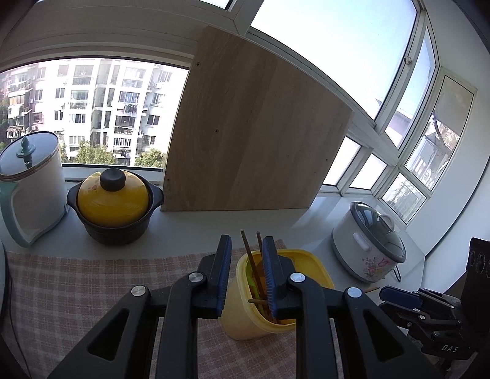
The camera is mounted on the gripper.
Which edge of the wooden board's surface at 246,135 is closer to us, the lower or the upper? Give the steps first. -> Normal (right, down, forward): x=0.46, y=0.53, z=-0.71
Result: upper
